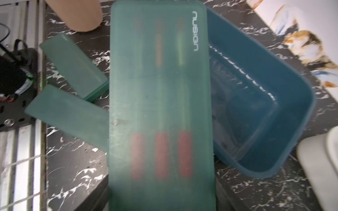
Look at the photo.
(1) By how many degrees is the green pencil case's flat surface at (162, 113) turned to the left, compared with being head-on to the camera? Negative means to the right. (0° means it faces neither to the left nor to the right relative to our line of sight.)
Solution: -2
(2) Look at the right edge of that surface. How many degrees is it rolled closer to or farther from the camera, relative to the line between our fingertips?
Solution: 4 degrees farther
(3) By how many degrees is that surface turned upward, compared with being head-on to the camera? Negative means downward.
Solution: 4
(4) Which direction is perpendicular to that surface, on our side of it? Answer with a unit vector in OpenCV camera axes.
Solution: [0.10, -0.14, -0.98]
